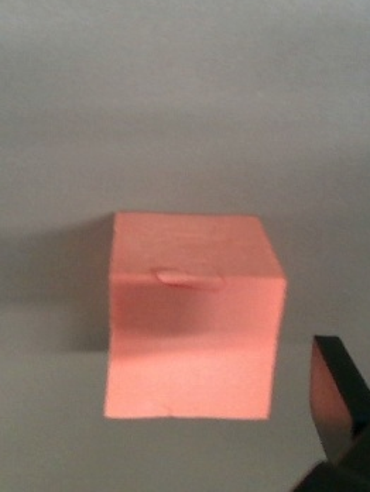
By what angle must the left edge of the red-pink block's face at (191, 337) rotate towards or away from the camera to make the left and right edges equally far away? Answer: turn it 4° away from the camera
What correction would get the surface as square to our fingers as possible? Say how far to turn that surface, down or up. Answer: turn it 10° up
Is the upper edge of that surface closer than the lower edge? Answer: yes
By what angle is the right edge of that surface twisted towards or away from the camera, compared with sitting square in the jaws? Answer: 3° away
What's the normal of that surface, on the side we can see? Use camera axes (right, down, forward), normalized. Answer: x=0.05, y=0.40, z=-0.92
